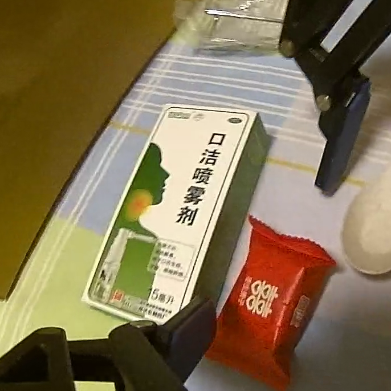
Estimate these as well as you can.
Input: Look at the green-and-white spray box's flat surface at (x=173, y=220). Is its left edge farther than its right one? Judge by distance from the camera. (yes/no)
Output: yes
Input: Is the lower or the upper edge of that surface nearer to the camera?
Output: lower
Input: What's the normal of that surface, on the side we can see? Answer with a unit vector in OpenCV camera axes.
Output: [-0.33, -0.45, -0.83]
